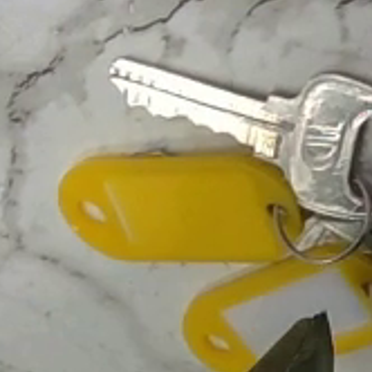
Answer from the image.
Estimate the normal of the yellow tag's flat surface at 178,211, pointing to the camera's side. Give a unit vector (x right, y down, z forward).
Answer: (-0.45, 0.47, -0.76)
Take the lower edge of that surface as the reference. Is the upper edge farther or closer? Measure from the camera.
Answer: Closer.
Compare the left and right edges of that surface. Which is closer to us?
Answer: Right.
